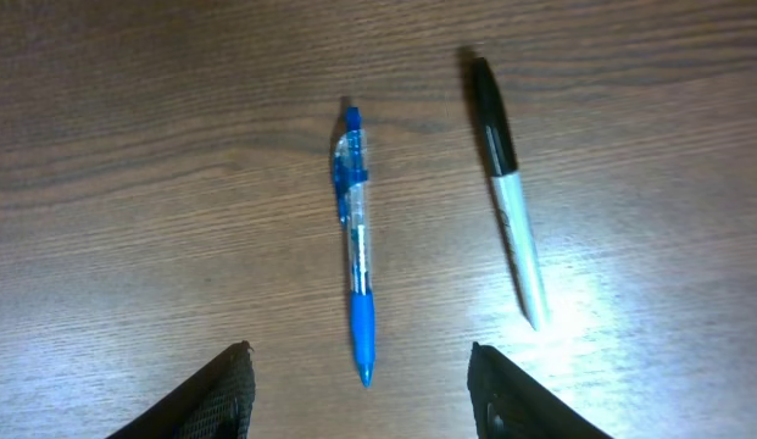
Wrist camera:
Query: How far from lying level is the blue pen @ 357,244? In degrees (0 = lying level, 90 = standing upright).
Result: 2 degrees
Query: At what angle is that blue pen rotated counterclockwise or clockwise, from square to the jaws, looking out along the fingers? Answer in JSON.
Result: {"direction": "CCW", "degrees": 5}
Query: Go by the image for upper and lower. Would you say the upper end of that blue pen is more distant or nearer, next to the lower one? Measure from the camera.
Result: nearer
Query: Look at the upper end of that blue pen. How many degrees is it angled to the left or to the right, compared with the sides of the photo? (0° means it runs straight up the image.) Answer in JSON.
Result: {"direction": "left", "degrees": 5}
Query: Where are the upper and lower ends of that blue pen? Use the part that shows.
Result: 346,108 and 369,385
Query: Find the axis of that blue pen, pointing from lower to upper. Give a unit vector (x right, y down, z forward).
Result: (-0.07, -0.97, -0.23)
